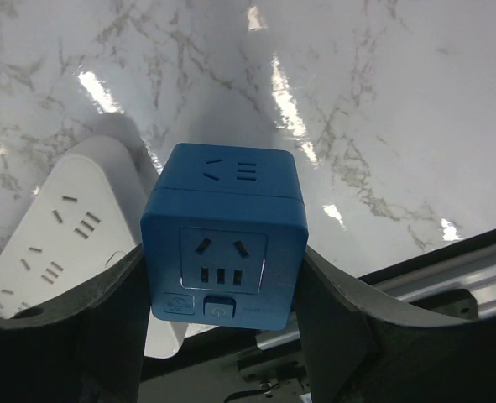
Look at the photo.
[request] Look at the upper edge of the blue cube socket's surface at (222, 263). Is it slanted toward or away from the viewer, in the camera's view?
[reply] toward the viewer
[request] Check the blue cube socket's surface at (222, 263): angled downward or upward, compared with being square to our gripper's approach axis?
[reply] upward
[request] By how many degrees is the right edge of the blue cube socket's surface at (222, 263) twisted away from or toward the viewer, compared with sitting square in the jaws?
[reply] toward the viewer by 4°
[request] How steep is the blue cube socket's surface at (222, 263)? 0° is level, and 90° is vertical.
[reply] 5°
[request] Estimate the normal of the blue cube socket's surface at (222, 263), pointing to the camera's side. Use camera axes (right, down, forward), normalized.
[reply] [0.00, 0.53, -0.85]
